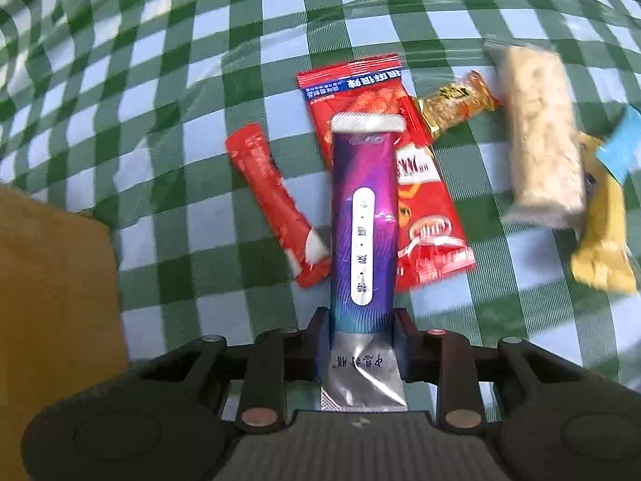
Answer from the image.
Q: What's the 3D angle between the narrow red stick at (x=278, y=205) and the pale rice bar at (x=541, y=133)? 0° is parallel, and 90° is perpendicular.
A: 36°
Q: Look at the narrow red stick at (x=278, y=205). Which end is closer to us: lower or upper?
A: the lower end
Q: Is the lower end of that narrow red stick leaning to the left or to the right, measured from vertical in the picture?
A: to the right
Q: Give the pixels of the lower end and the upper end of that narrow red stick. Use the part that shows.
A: (x=322, y=280) and (x=237, y=130)
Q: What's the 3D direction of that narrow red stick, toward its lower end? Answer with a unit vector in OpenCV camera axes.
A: (0.51, 0.83, -0.24)
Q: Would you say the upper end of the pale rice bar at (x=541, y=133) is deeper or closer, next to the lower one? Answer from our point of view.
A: deeper
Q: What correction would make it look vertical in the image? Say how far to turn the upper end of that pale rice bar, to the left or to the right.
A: turn it to the right by 7°
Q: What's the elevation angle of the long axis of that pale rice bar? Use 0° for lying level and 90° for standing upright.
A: 3°
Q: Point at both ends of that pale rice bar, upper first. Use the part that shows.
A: (x=525, y=39) and (x=548, y=229)
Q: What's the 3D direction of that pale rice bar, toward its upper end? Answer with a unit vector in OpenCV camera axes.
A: (0.08, -0.99, 0.11)
